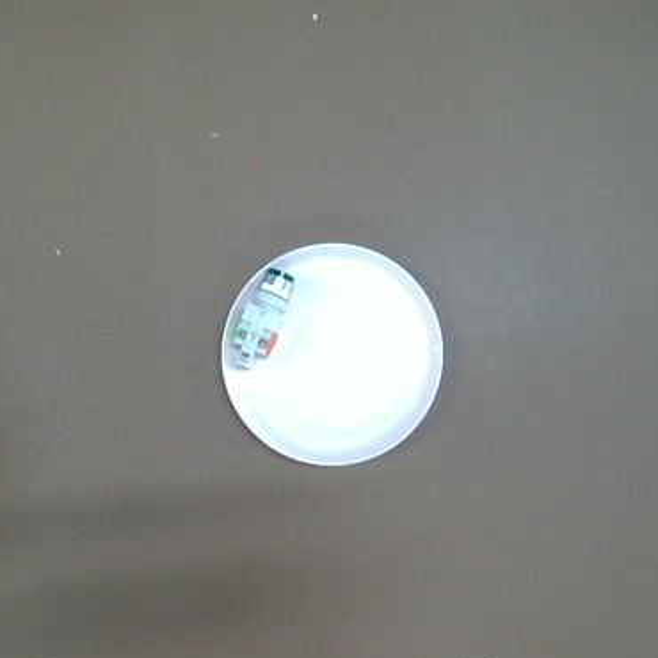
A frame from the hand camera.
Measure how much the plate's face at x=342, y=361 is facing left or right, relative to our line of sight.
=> 1° right
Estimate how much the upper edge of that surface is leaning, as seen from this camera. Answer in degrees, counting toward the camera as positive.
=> -2
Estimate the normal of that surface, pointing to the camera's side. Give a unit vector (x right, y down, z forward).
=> (-0.01, -0.08, -1.00)
